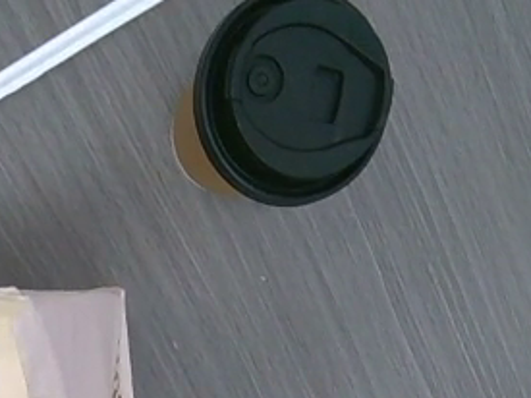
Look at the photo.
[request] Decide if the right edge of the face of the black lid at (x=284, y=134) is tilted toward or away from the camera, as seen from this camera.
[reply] away from the camera
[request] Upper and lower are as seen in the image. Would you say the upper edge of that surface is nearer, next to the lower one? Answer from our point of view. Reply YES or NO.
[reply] NO
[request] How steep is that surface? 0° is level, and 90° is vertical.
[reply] 1 degree
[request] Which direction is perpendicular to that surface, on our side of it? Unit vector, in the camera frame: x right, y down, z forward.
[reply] x=0.38, y=-0.09, z=-0.92
